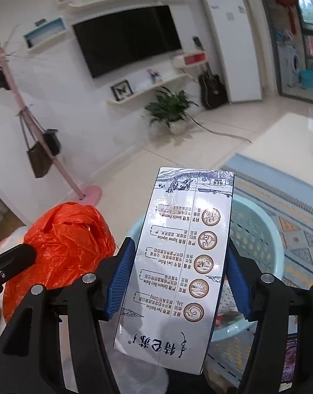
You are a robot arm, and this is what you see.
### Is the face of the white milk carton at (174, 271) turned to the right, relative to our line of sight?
no

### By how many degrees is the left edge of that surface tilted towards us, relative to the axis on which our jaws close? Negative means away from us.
-11

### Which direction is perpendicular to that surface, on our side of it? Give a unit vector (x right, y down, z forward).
[-0.30, -0.44, -0.84]

